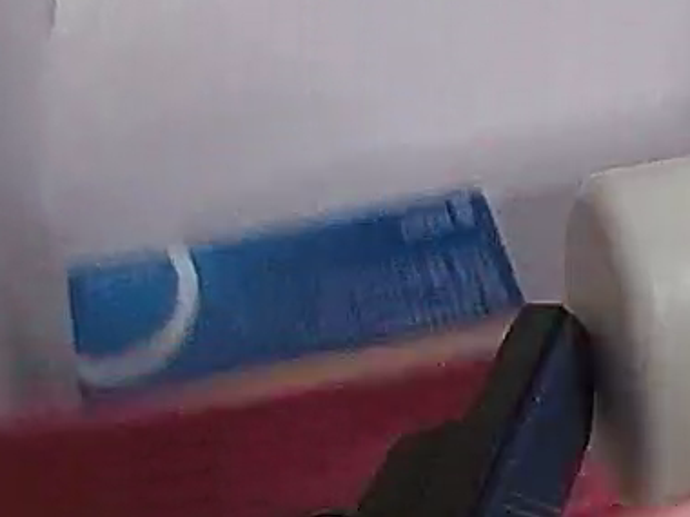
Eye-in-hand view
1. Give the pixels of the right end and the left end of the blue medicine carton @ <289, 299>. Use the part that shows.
<510, 248> and <69, 344>
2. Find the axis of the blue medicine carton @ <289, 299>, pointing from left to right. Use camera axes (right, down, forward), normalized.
(0.97, -0.22, 0.10)
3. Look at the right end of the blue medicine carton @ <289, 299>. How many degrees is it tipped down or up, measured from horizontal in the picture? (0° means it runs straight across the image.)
12° up
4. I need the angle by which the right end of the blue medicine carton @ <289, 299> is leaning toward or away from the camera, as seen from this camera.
3° away
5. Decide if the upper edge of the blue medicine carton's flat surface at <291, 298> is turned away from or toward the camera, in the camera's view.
away
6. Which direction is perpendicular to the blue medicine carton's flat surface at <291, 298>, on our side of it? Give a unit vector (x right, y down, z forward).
(-0.05, -0.56, -0.83)
